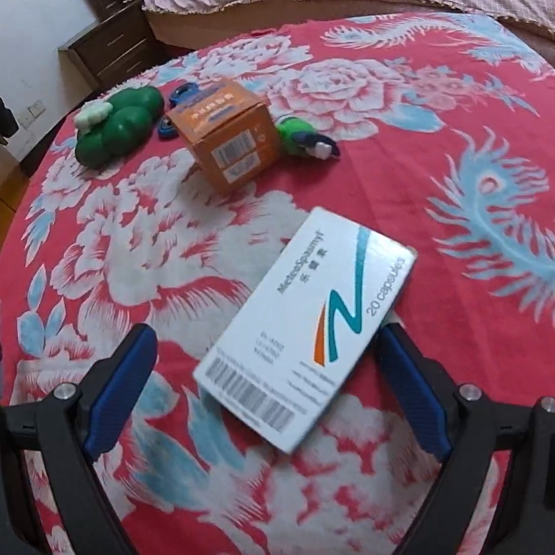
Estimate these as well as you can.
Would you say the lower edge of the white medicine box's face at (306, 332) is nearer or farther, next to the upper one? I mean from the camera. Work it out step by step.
Normal (right, down, forward): [-0.25, -0.39, -0.88]
Result: Nearer.
